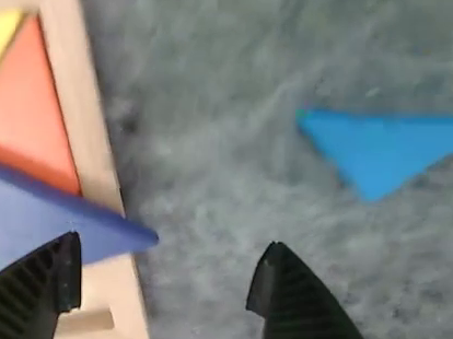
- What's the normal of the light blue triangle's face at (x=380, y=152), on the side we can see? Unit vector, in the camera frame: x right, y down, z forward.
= (0.13, 0.41, -0.90)
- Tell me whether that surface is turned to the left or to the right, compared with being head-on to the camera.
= To the right.
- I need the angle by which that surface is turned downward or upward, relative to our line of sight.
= Downward by 24°.
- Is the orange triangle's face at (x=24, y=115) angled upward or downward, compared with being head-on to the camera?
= Downward.
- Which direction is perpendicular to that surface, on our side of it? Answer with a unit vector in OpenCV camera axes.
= (0.19, 0.39, -0.90)
